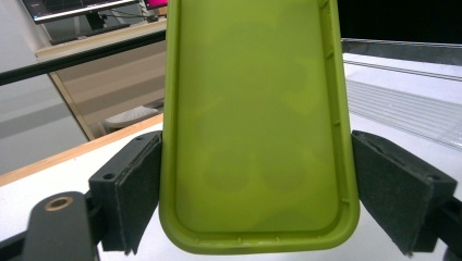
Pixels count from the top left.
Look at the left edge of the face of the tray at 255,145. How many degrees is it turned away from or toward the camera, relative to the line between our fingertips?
toward by 4°
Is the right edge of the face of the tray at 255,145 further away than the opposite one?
yes
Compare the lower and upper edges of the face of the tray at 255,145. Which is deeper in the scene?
upper
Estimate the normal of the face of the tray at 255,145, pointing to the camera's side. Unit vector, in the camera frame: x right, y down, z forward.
x=0.07, y=-0.30, z=-0.95
